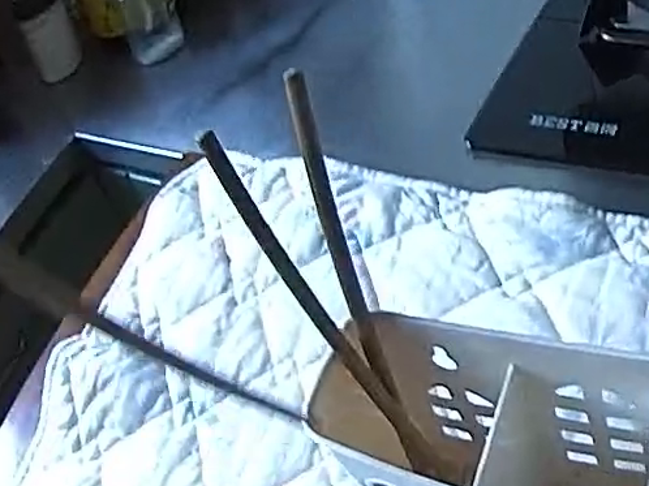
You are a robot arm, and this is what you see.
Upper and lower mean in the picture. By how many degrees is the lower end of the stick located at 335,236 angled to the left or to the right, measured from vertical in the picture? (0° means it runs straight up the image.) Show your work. Ends: lower 392,400; upper 291,69
Result: 17° to the right
